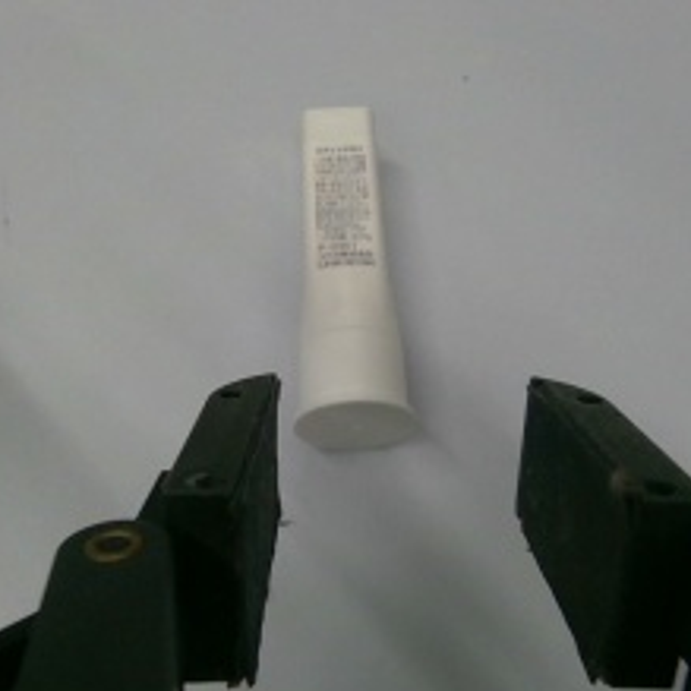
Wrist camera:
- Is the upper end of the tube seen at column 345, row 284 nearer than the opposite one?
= No
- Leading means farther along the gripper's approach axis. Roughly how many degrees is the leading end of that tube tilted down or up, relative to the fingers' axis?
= 45° up
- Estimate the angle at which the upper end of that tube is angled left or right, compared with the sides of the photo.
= 4° left
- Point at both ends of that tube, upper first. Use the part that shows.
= column 331, row 106 and column 358, row 450
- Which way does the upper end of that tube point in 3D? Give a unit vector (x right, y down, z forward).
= (-0.06, -0.86, 0.50)
